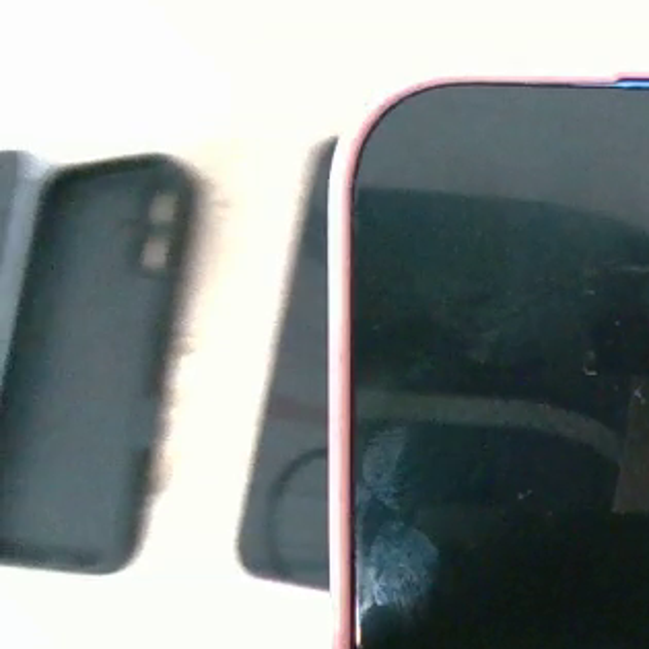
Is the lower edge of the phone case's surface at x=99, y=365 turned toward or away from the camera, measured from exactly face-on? toward the camera
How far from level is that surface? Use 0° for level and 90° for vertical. 1°
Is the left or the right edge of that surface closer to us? the right edge
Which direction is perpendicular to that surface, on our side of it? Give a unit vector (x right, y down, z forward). (-0.60, -0.30, -0.74)
